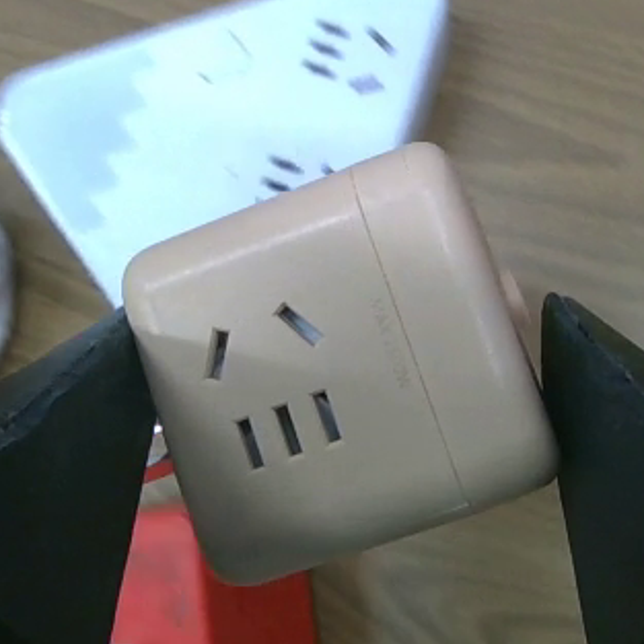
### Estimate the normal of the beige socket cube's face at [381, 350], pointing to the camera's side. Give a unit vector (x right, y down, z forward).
x=-0.18, y=0.05, z=-0.98

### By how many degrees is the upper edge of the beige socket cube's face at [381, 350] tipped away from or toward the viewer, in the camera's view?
toward by 5 degrees

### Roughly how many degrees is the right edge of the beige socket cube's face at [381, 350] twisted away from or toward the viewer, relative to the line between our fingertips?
toward by 6 degrees

